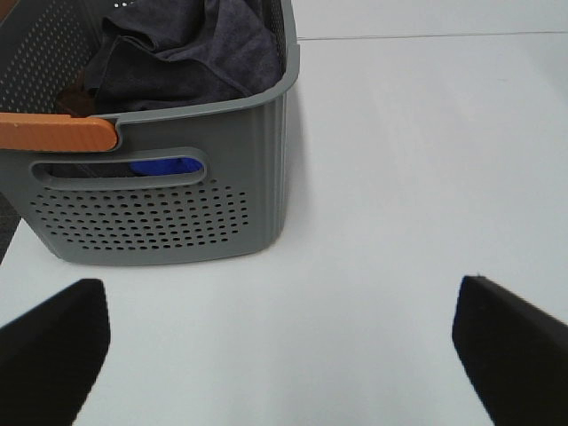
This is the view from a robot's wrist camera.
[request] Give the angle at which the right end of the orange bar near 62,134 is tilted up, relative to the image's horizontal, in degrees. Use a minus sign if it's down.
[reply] -4
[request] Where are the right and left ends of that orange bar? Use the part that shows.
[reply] 118,138 and 0,130
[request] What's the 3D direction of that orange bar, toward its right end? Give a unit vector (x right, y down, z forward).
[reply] (1.00, 0.07, 0.04)
